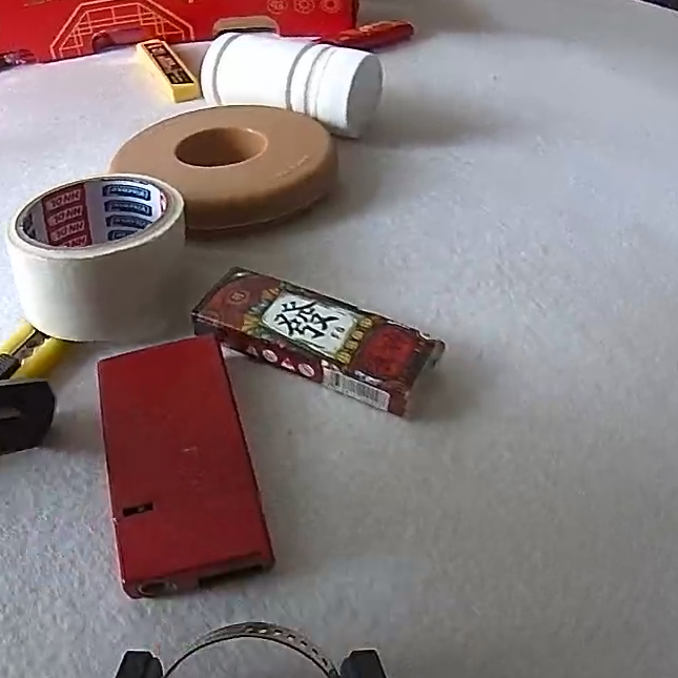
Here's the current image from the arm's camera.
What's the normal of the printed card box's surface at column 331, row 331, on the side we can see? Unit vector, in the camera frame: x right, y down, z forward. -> x=0.03, y=-0.70, z=-0.72
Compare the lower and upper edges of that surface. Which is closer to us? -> The lower edge.
